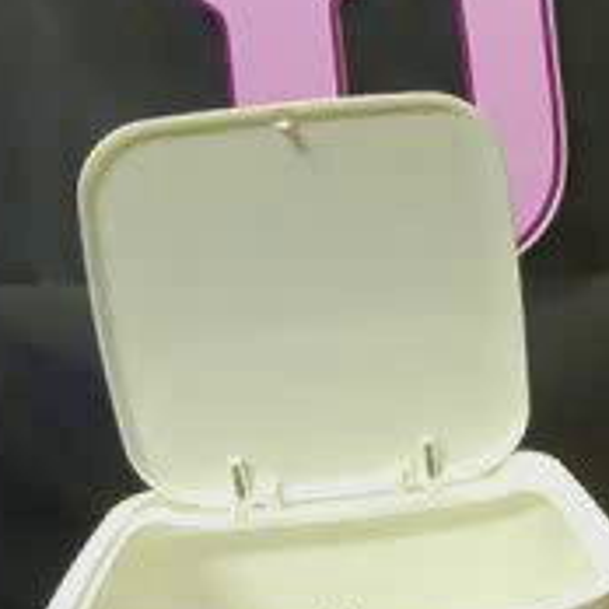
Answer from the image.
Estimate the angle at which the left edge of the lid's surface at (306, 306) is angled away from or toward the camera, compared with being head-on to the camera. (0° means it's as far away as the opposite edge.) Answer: 0 deg
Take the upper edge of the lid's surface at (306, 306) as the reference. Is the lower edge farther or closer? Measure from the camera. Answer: farther
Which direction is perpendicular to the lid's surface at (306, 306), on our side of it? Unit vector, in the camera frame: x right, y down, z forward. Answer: (0.00, 0.23, -0.97)
